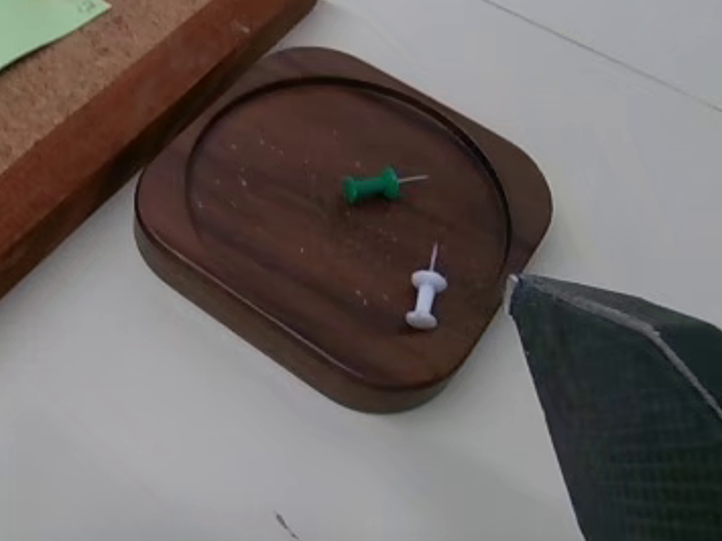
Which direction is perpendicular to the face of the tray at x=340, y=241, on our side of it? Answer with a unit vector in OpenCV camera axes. (0.25, -0.56, -0.79)
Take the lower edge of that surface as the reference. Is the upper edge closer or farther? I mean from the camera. farther
